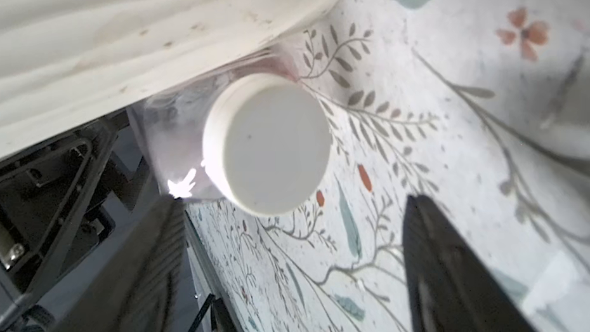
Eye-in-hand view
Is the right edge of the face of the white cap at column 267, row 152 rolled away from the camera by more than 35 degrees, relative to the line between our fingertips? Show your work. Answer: Normal (right, down, forward): [0.40, 0.28, -0.87]
Line between the fingertips: [1.00, -0.01, 0.01]
Result: No
